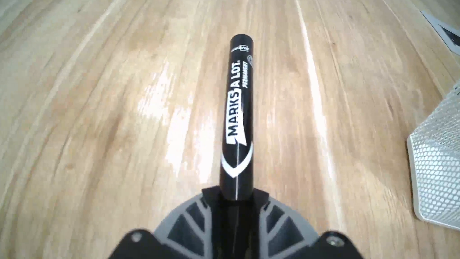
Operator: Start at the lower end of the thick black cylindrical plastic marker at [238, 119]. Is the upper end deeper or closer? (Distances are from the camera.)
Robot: deeper
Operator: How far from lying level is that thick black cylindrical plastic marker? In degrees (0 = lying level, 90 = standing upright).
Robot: 3 deg
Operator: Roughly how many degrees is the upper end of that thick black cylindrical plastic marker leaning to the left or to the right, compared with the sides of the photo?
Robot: 2 deg right
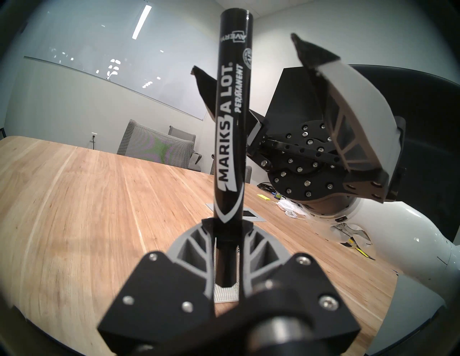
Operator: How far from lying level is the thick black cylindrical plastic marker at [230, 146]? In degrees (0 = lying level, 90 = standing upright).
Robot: 71 deg
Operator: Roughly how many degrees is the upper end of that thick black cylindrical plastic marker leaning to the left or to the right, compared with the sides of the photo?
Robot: 2 deg right
